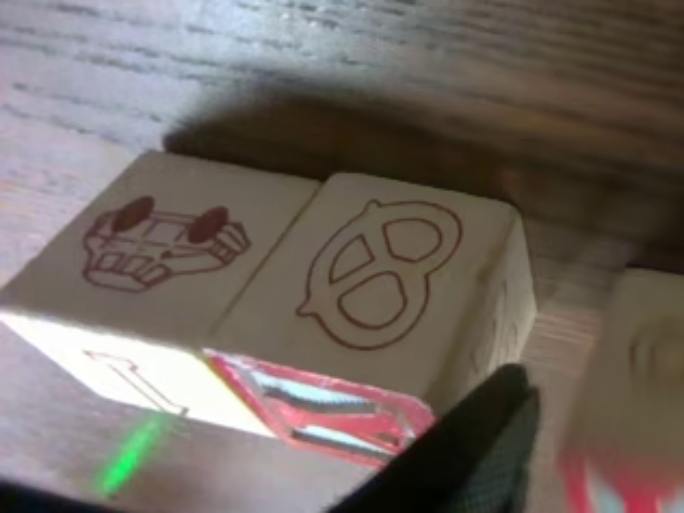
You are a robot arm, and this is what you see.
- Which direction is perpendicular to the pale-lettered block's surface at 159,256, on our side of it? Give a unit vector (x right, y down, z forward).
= x=-0.32, y=-0.58, z=-0.74
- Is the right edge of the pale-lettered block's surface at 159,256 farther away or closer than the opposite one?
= closer
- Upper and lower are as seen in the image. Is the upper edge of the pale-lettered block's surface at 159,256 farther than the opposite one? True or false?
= true
